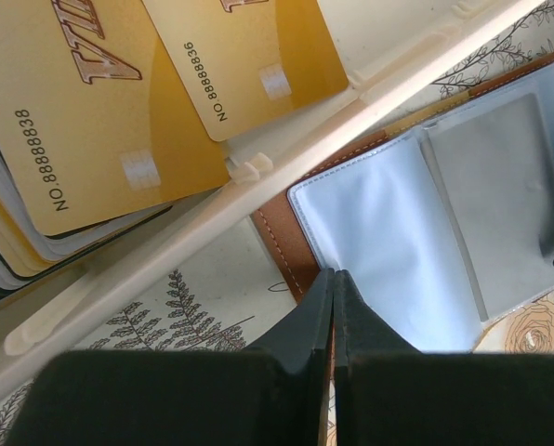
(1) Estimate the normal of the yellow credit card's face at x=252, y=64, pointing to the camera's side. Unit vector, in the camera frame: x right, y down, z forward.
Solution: (0.29, 0.04, -0.96)
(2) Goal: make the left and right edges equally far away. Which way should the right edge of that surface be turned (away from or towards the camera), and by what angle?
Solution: turn it 15° towards the camera
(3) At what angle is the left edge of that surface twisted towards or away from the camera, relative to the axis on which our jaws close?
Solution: 26° towards
